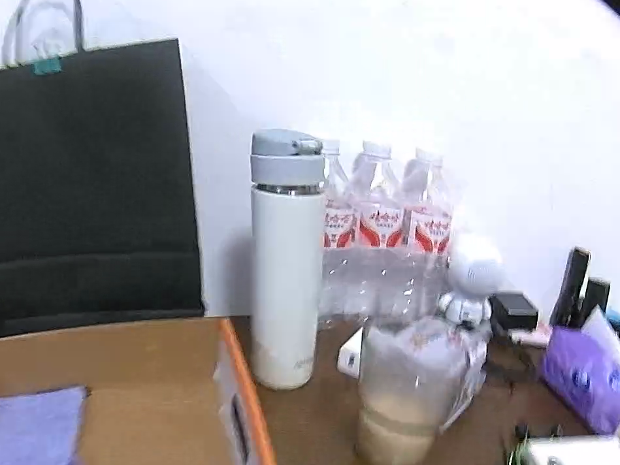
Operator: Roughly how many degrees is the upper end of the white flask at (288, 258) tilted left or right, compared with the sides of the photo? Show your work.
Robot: Ends: upper (288, 129); lower (280, 388)
Result: 2° right
